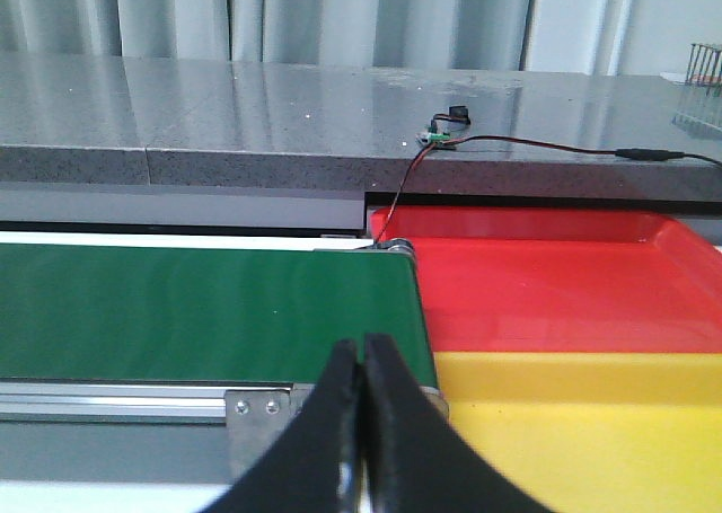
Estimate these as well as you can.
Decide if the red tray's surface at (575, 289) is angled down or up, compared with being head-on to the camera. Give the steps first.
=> Normal (right, down, forward): [0.04, -0.88, -0.47]
Result: up
